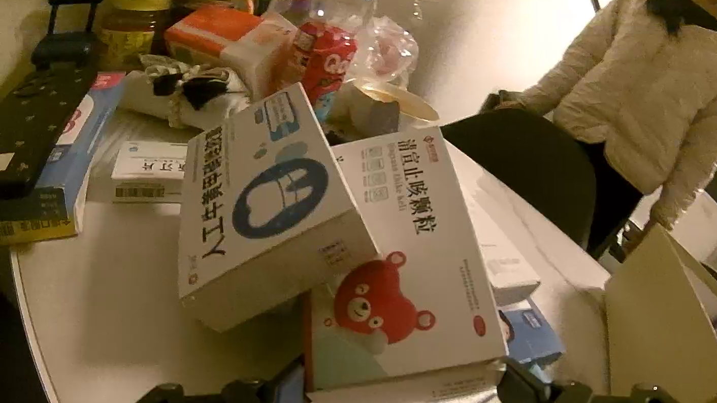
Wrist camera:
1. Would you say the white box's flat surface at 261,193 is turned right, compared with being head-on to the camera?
Nope
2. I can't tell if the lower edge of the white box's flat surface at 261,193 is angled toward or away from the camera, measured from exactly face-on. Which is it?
Toward
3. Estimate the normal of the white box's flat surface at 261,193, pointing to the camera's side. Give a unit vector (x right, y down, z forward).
[-0.35, -0.58, -0.74]
